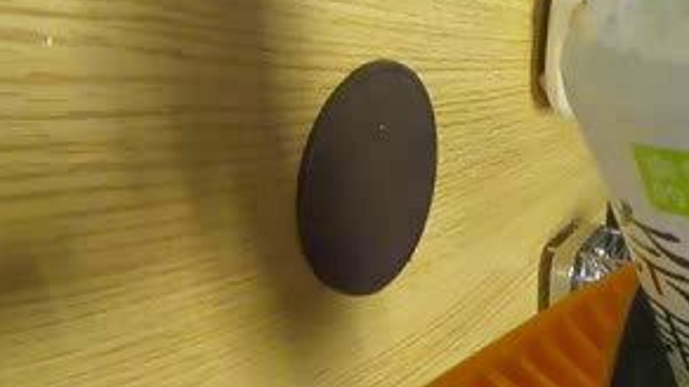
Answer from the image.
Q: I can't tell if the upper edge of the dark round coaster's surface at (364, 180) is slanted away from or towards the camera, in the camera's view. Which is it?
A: Towards
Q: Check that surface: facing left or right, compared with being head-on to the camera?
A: Right
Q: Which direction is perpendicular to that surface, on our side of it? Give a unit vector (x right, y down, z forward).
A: x=0.82, y=0.20, z=-0.53
